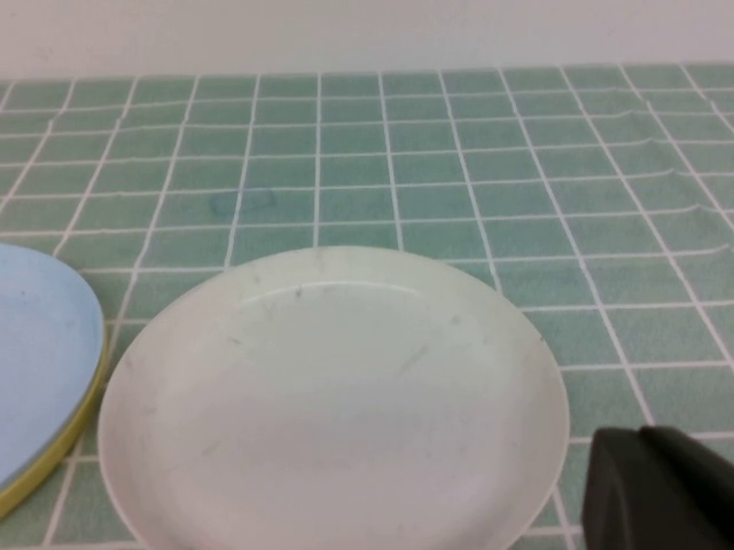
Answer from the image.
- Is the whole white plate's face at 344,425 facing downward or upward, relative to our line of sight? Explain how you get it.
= Normal (right, down, forward): x=0.01, y=-0.75, z=-0.66
Result: Upward.
